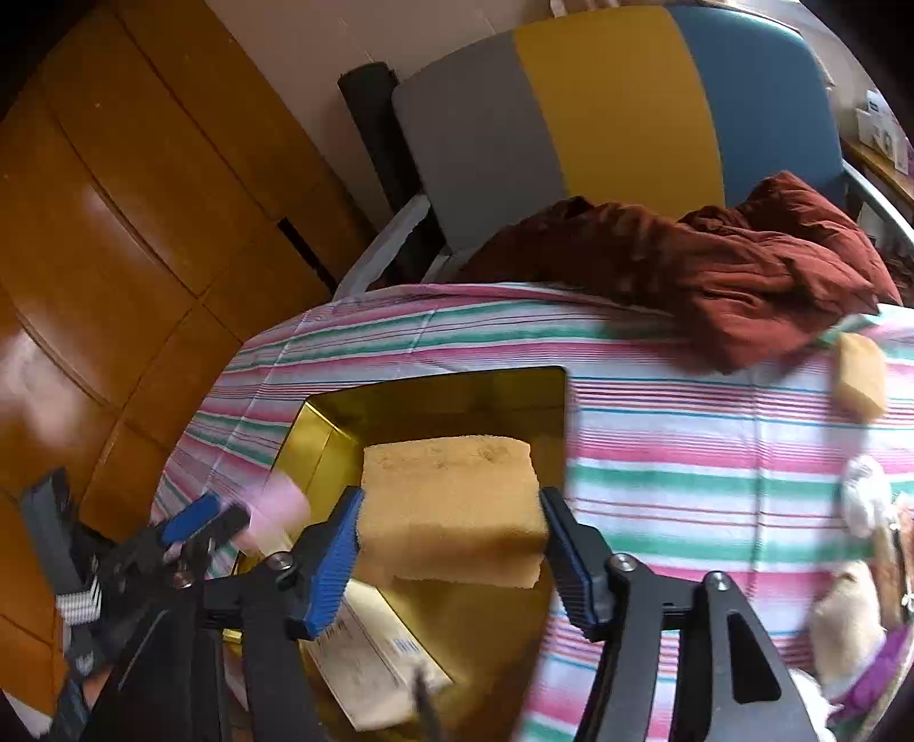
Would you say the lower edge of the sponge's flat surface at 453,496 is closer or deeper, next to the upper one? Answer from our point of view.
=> Closer.
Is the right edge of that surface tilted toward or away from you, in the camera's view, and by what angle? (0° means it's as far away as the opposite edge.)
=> Toward me by 8°.
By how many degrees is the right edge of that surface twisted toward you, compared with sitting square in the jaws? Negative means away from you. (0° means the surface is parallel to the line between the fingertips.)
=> 7
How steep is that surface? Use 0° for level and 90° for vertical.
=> 24°.
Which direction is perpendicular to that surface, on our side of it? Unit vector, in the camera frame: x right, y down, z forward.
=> x=-0.10, y=-0.85, z=-0.52
